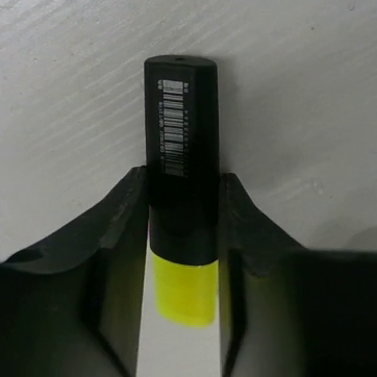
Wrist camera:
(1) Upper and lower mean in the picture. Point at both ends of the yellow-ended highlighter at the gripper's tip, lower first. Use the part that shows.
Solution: 184,327 and 181,56
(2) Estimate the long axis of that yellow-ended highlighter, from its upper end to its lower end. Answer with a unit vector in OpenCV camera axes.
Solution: (0.00, 0.86, 0.51)
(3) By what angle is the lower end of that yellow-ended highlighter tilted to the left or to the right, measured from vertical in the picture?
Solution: 1 degree right
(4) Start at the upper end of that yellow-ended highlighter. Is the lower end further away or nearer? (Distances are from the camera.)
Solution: Further away
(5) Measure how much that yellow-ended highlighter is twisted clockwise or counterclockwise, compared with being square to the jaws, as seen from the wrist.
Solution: 0 degrees
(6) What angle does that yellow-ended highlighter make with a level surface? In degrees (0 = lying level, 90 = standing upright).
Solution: 2 degrees
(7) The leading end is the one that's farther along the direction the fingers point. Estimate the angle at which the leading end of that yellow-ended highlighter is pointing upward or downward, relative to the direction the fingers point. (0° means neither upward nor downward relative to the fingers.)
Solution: 63 degrees up
